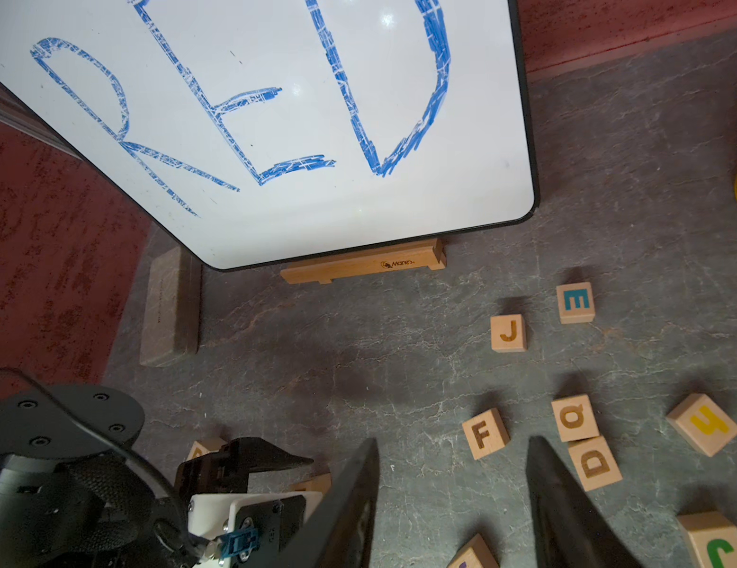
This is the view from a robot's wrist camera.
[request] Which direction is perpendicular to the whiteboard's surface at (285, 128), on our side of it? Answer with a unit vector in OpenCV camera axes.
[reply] [-0.28, 0.76, -0.59]
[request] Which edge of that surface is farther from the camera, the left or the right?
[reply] the left edge
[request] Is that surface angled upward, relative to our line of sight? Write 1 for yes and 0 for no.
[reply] 0
